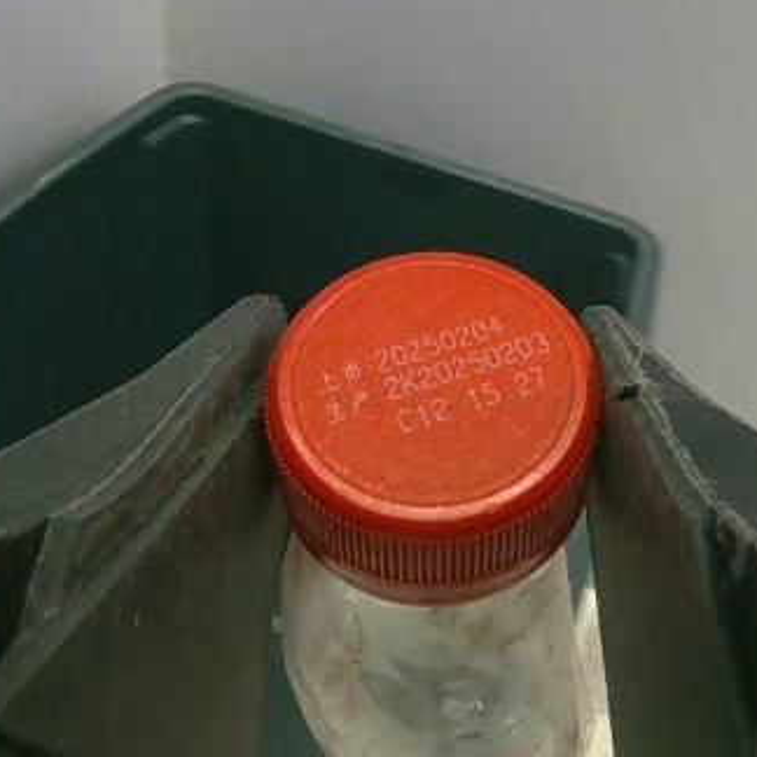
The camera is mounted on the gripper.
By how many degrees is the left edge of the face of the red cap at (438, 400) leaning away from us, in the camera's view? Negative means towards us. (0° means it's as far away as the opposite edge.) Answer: 2
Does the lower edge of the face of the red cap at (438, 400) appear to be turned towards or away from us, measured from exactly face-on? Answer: towards us
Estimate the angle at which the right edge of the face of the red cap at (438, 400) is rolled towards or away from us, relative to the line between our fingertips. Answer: 0 degrees
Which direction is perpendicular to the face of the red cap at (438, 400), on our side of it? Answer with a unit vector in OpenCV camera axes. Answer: (-0.07, -0.57, -0.82)
